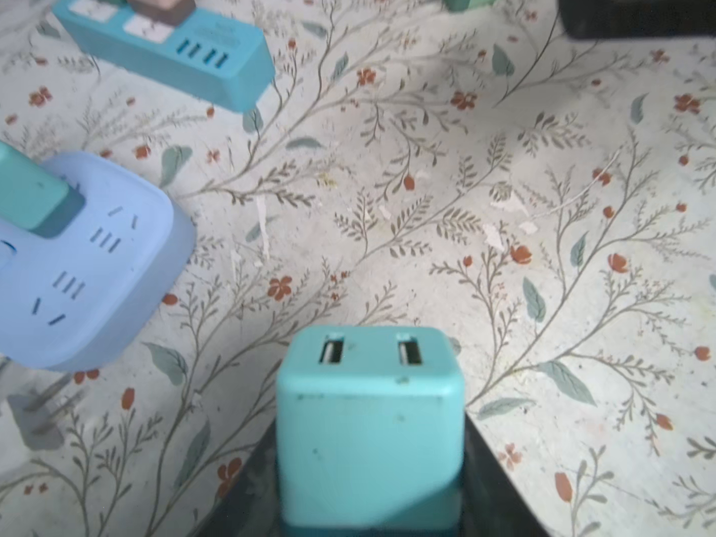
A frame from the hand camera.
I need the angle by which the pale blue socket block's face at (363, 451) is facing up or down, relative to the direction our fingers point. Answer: 21° up
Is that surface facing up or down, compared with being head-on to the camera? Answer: Down
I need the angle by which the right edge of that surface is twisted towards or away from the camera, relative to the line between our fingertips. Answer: 0°
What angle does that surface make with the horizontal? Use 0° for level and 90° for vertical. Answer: 29°
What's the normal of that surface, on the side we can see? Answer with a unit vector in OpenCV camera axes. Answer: [-0.02, 0.19, -0.98]
